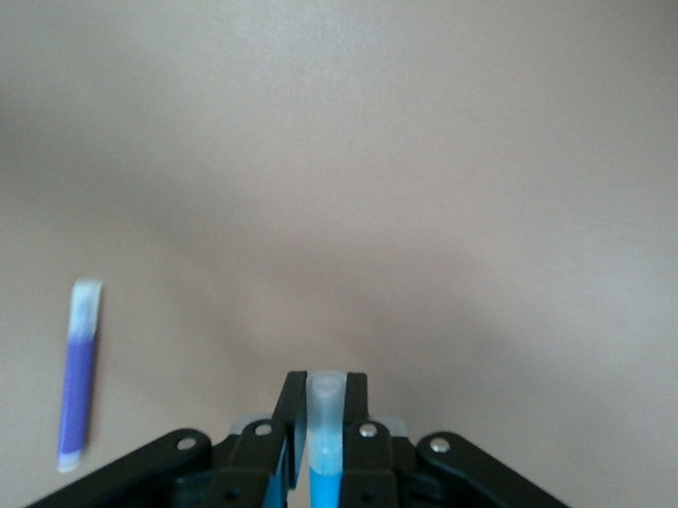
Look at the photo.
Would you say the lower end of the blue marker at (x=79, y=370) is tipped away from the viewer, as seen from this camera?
yes
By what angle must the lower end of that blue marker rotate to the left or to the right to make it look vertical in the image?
turn it 5° right
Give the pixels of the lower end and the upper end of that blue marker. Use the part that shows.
(x=70, y=471) and (x=86, y=279)
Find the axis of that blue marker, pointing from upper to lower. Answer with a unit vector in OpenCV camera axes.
x=-0.16, y=0.97, z=0.16
